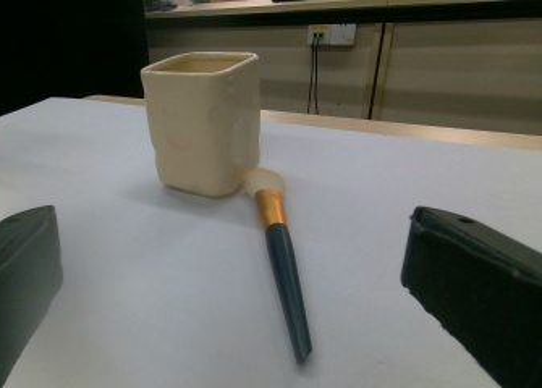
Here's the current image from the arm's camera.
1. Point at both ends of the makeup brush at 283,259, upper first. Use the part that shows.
262,167 and 306,362
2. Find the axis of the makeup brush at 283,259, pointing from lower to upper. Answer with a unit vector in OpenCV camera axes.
[-0.13, -0.56, 0.82]
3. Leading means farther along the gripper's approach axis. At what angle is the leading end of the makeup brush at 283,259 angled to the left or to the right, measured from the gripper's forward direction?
2 degrees right
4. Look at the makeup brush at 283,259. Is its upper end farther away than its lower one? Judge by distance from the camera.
Yes
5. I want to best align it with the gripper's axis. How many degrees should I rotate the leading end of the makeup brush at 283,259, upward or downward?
Turn it 16 degrees down
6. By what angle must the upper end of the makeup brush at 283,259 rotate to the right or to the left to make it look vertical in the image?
Turn it 13 degrees right
